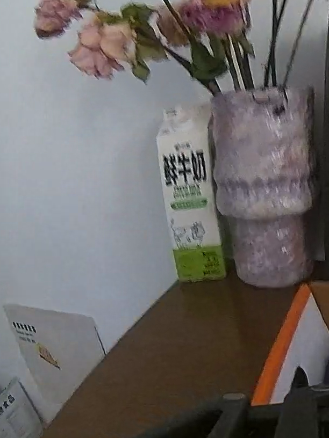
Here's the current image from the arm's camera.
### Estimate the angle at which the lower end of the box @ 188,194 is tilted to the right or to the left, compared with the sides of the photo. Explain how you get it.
Ends: lower 203,281; upper 179,106
Result: right by 8°

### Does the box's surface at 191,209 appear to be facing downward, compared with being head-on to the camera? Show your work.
Normal (right, down, forward): (-0.34, 0.28, -0.90)
Result: yes

